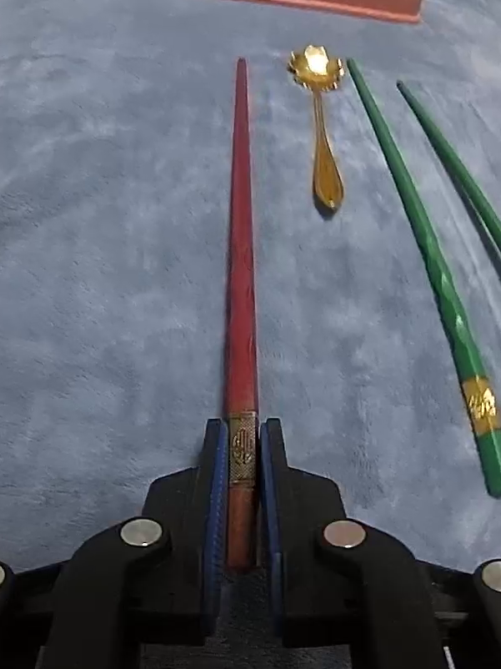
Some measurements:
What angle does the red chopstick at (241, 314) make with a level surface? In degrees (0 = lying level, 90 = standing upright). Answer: 4°.
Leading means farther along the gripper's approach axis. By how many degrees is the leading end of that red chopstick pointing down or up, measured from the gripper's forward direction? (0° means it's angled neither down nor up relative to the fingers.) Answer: 36° up.
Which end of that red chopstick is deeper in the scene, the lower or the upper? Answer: Upper.
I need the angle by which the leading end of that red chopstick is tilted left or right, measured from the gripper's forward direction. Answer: 0°.
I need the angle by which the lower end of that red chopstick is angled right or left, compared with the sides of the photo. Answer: 0°.
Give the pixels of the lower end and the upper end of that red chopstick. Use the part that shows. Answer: (242, 570) and (241, 58)
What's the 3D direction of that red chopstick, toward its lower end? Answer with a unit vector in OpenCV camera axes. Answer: [0.01, 0.82, -0.57]
